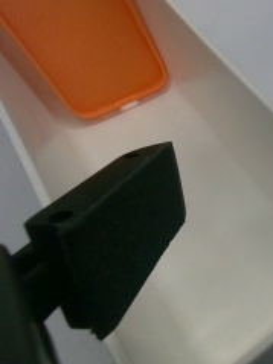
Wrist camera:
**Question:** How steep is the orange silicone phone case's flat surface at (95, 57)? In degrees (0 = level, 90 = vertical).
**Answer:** 63°

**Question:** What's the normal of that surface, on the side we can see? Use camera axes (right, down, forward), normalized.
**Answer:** (0.19, 0.40, -0.90)

